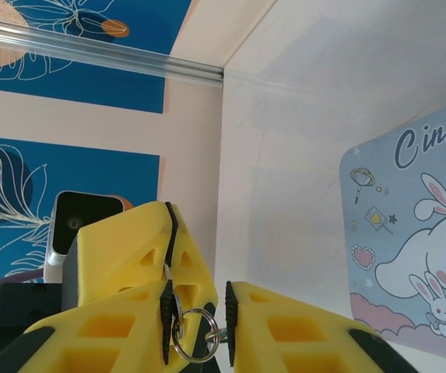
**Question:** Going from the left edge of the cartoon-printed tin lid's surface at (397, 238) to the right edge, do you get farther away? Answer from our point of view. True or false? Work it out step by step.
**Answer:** Normal (right, down, forward): [-0.93, -0.08, -0.36]
Result: false

